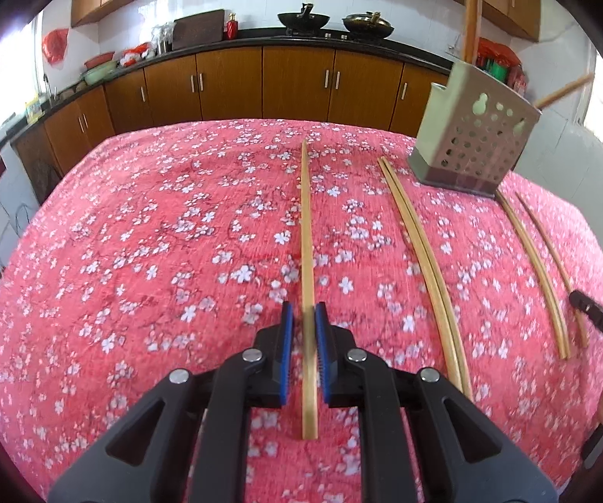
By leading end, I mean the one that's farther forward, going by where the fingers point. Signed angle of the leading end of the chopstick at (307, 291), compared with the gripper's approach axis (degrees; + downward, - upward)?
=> -36
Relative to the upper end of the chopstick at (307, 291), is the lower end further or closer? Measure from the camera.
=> closer
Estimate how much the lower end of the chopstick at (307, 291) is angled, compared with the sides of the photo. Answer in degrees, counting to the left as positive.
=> -1
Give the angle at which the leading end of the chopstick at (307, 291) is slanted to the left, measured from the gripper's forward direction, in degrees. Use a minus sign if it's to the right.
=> 0
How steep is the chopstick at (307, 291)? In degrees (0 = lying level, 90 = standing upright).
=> 0°
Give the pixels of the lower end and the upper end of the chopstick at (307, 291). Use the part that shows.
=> (310, 439) and (304, 141)
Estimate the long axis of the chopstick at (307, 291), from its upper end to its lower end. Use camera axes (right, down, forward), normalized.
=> x=0.00, y=0.78, z=-0.63
